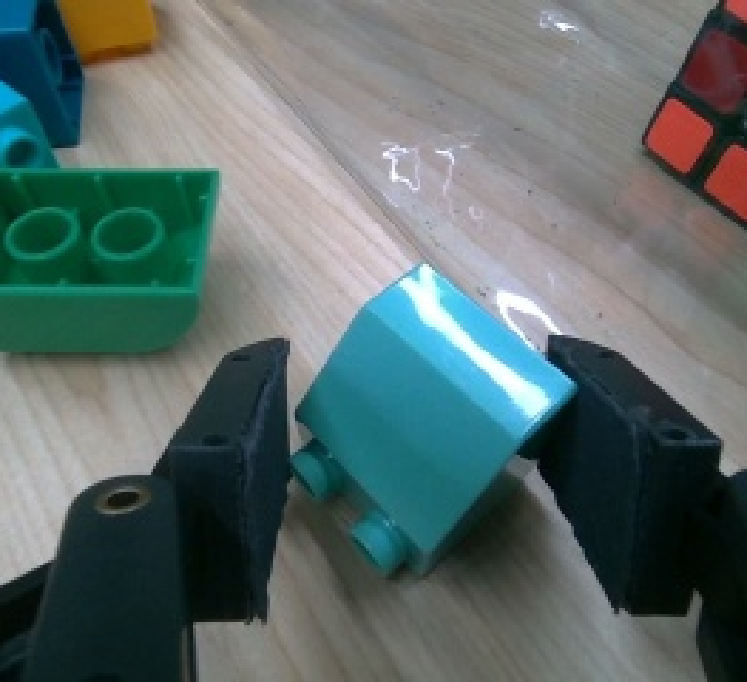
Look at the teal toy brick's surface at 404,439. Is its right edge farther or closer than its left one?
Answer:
closer
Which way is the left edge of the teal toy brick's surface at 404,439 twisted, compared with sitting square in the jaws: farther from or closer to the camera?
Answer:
farther
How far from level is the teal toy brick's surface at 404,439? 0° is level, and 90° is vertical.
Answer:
44 degrees
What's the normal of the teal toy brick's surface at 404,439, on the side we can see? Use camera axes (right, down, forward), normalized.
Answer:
[-0.48, -0.01, -0.88]
